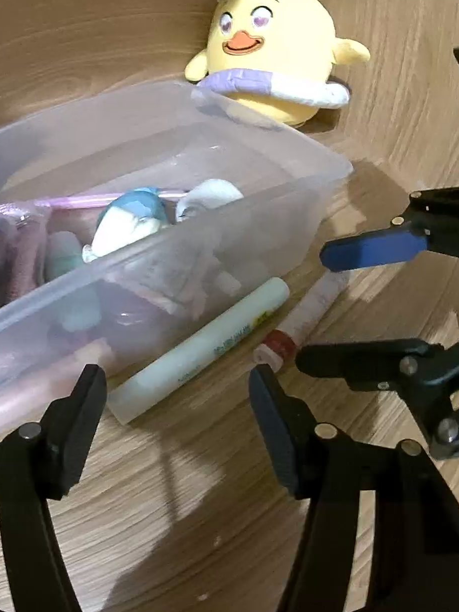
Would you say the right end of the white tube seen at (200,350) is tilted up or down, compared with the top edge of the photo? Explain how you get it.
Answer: Ends: right (286,284); left (111,411)
Result: up
